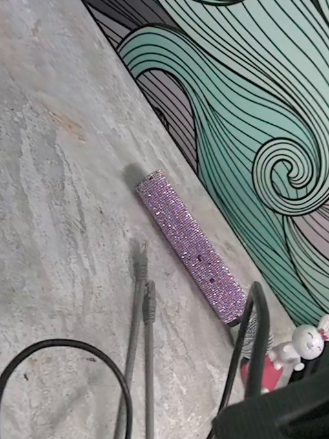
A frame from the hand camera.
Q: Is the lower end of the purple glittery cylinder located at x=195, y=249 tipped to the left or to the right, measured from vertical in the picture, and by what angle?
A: right by 33°
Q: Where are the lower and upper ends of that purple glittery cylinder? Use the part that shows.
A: x=240, y=319 and x=147, y=176
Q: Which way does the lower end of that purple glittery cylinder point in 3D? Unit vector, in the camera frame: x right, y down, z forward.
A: x=0.56, y=0.82, z=-0.06
